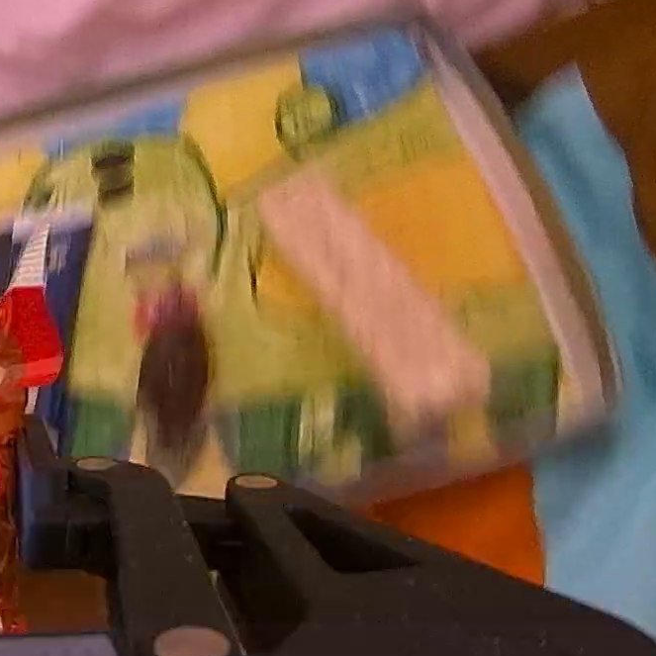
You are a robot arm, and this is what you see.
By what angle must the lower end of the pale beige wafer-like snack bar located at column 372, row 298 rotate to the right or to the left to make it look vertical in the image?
Turn it to the left by 38°
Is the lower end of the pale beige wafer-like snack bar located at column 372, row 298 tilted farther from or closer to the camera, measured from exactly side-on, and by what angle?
Closer to the camera by 39°
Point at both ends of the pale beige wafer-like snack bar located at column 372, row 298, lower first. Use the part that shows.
column 463, row 421 and column 274, row 180
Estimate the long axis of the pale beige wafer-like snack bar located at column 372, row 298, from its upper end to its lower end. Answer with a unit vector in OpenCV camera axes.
(0.47, 0.64, -0.61)
